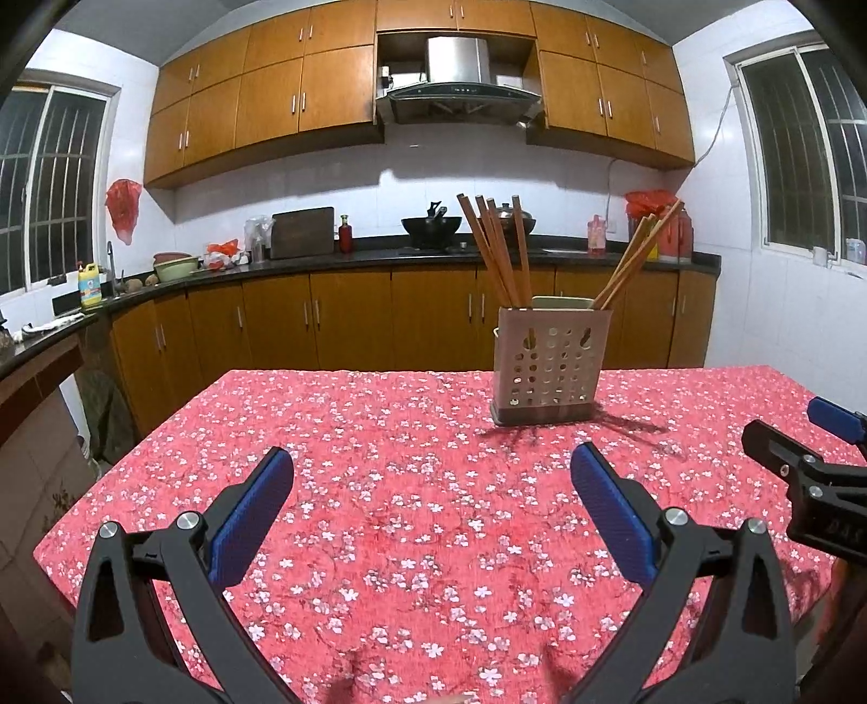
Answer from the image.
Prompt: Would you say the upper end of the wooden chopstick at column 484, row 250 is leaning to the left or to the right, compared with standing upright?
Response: Left.

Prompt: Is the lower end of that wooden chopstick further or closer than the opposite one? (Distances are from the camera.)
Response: Further.

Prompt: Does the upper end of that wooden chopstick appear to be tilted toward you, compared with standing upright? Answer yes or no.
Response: Yes.

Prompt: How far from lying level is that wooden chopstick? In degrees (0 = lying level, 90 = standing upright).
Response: 65 deg.

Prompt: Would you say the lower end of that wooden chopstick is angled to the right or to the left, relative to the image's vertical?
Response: Right.

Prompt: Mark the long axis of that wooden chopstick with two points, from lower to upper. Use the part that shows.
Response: column 507, row 307 and column 460, row 193

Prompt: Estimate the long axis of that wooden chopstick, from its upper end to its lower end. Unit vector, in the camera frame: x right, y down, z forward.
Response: (0.40, 0.82, 0.41)

